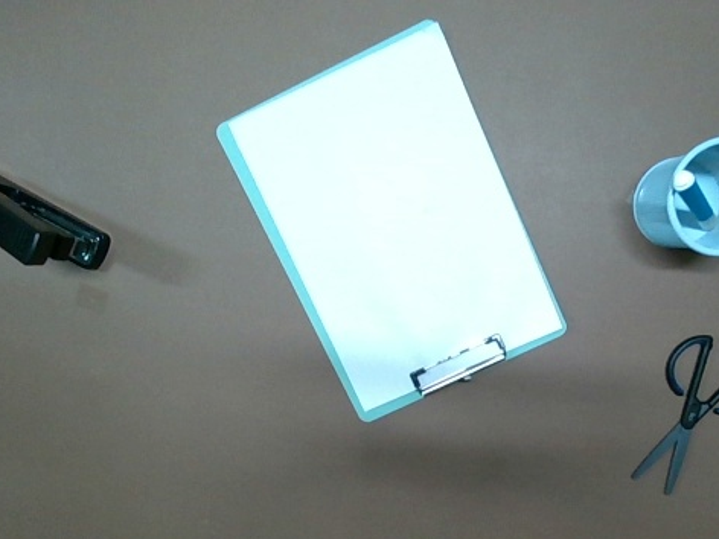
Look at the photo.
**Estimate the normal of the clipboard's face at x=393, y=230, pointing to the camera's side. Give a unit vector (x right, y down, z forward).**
x=-0.16, y=0.02, z=-0.99

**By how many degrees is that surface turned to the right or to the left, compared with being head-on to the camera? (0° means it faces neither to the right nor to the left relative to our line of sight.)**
6 deg left

